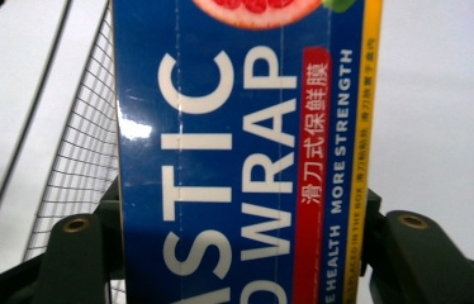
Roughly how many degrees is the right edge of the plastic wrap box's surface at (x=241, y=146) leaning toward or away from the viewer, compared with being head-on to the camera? Away by 6°
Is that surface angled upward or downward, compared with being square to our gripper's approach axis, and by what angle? Up by 9°
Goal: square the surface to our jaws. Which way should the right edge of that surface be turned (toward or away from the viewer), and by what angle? Turn it away from the viewer by 2°
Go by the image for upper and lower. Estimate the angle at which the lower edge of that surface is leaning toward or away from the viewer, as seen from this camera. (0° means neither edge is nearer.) Away by 8°
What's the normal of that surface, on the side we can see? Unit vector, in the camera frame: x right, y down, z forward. (0.09, 0.15, -0.98)
